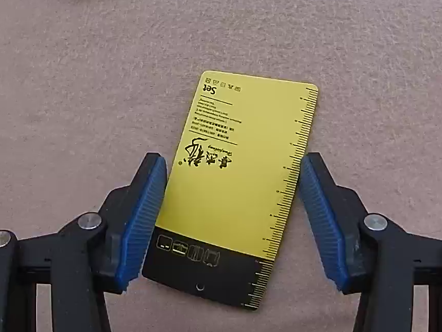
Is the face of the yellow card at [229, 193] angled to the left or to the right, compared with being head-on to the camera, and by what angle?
4 deg left

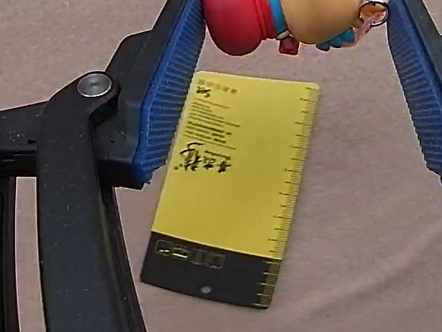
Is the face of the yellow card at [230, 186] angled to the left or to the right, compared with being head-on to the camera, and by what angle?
7 deg right

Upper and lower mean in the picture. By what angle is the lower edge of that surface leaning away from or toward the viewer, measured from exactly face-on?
8 deg away

